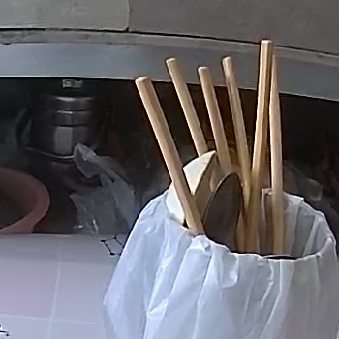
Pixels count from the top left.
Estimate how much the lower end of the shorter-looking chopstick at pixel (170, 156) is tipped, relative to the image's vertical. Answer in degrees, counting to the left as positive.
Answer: -20
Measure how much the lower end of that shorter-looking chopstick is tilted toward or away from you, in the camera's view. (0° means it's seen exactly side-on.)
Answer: Away from me by 19 degrees
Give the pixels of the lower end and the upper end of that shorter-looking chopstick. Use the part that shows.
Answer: (197, 236) and (140, 77)
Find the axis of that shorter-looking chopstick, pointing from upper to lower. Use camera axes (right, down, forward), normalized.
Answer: x=0.31, y=0.89, z=0.33
